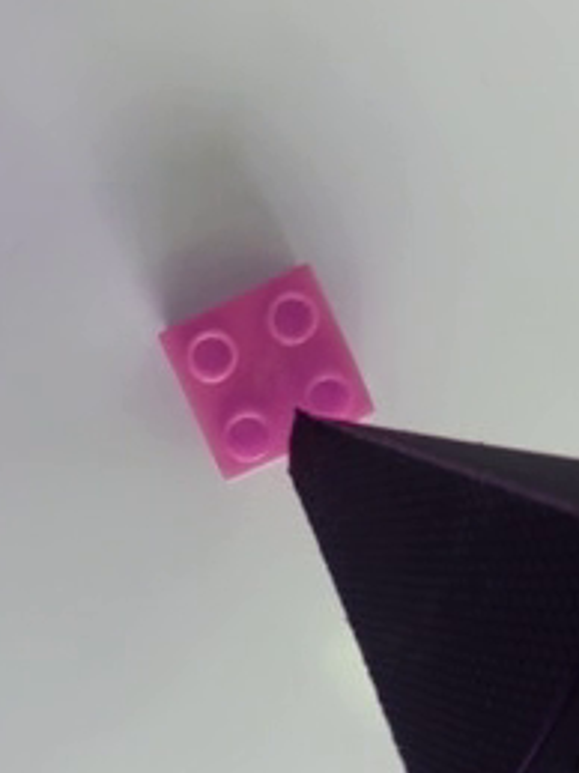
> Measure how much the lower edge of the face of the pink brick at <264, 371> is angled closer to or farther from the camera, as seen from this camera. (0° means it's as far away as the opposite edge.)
2° closer
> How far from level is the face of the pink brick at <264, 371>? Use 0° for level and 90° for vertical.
8°
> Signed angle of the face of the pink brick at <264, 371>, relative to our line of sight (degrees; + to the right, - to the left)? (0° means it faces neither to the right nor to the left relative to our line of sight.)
3
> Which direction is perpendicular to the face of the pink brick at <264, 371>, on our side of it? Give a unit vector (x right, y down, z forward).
[0.08, -0.01, -1.00]
